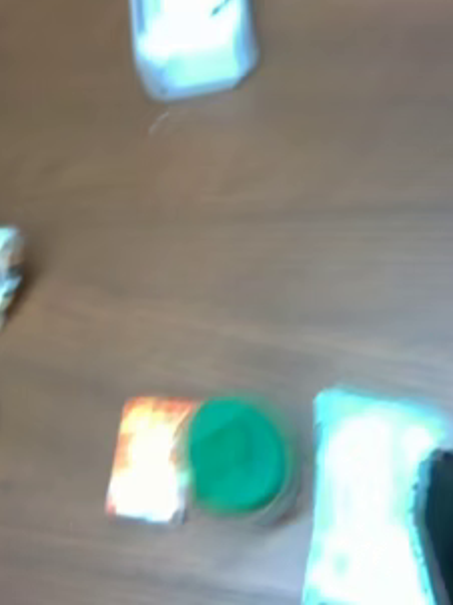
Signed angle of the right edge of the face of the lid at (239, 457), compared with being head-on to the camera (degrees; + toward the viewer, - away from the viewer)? 13
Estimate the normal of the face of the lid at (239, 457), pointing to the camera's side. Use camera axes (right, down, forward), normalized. [-0.24, -0.34, -0.91]
